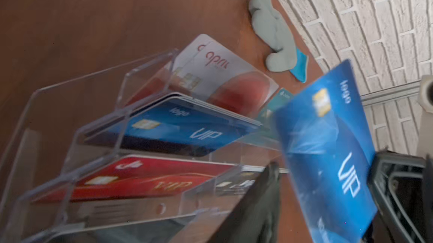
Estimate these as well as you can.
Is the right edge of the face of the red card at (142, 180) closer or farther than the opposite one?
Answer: farther
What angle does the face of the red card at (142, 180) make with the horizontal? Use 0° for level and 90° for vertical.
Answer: 78 degrees
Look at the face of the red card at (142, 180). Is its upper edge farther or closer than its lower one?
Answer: closer
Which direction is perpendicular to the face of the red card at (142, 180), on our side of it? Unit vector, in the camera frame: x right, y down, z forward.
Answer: [0.13, 0.91, -0.39]
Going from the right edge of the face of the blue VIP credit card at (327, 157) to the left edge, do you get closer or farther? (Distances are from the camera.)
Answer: closer
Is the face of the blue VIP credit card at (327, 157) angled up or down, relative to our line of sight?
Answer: down
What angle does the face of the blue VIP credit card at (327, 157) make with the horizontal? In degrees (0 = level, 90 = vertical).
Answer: 34 degrees
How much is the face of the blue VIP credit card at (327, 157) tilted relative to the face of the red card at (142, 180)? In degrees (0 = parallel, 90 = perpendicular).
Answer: 59 degrees
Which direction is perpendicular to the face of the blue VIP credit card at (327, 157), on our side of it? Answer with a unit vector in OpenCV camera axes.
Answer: [0.36, 0.12, -0.93]
